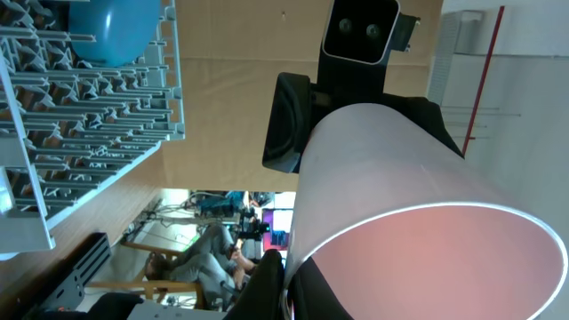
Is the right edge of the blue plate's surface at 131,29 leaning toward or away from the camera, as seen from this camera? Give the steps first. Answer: Normal (right, down, forward): [0.88, 0.47, 0.08]
Result: away from the camera
